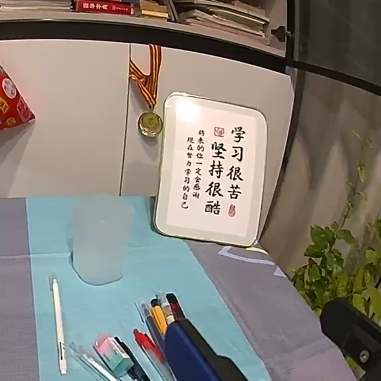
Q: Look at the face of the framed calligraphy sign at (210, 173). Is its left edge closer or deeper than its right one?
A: Closer
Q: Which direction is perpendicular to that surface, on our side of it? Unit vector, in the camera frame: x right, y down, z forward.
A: (0.20, -0.02, -0.98)
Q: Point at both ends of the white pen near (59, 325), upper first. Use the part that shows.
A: (54, 275) and (63, 375)
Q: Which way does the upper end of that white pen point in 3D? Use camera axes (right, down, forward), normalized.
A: (-0.42, -0.44, 0.79)
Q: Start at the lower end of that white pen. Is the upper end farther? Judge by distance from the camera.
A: Yes
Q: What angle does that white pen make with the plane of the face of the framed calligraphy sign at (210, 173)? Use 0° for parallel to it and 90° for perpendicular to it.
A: 58 deg
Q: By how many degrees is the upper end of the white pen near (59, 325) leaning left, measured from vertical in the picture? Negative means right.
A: 6
